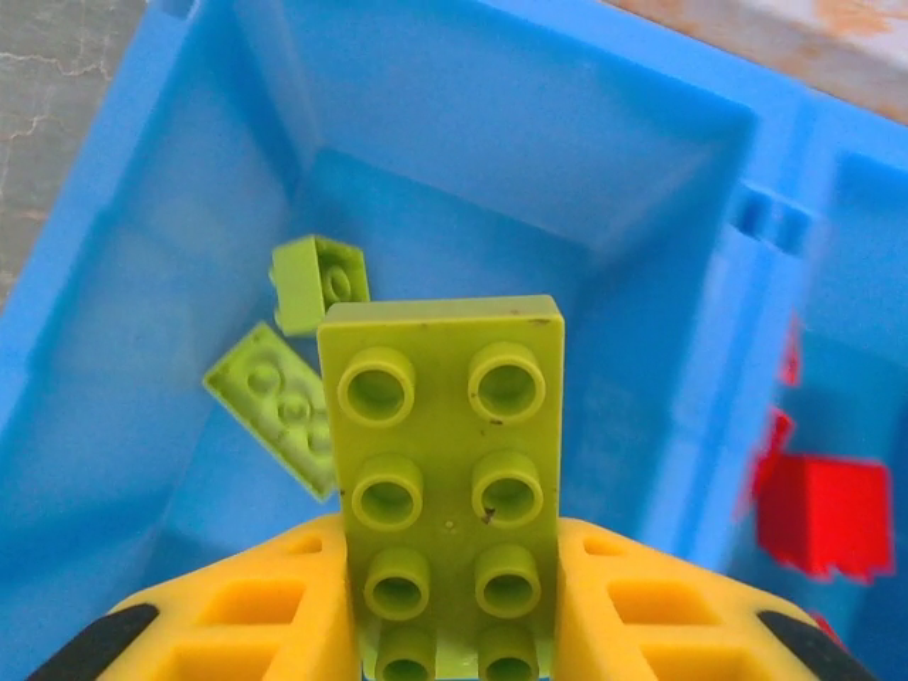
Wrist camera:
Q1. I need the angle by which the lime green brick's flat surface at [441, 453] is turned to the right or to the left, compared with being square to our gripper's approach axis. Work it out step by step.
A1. Normal (right, down, forward): [-0.01, 0.26, -0.96]
Fingers: [0.00, -0.43, 0.90]
Result: 0°

